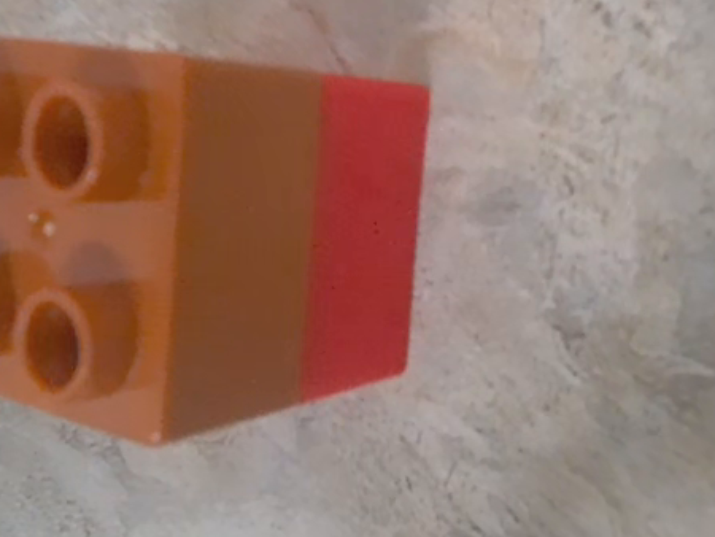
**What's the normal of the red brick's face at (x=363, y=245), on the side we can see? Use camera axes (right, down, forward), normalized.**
x=0.81, y=0.17, z=-0.56

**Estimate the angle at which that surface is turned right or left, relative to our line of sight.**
56° right

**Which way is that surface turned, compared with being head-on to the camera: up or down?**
down

